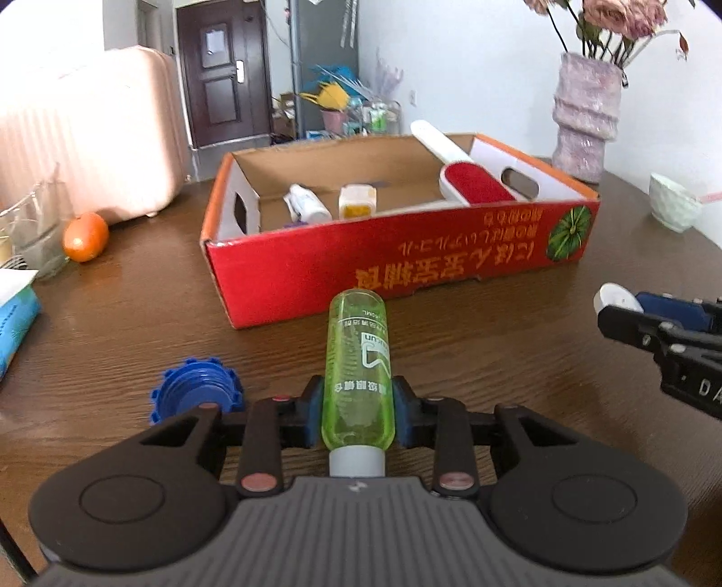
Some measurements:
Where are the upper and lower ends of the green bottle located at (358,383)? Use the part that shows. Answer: (358,289) and (358,476)
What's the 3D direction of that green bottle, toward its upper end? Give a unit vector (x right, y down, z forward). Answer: [-0.01, -0.71, 0.70]
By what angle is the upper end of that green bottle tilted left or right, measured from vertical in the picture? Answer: 0°.
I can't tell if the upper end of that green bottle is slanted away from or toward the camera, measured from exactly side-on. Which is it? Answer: Away from the camera.
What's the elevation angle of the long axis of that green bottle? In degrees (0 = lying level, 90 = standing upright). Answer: 6°.
